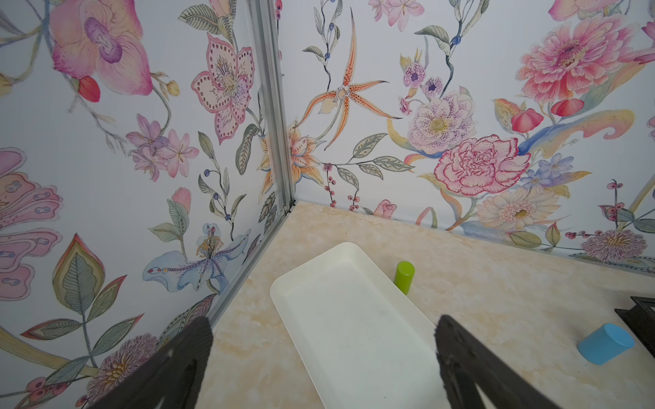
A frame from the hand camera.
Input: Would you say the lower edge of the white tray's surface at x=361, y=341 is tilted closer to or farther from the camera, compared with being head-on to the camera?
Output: Closer.
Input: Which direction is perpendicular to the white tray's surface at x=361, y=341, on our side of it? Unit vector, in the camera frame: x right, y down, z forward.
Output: (-0.01, -0.80, -0.61)
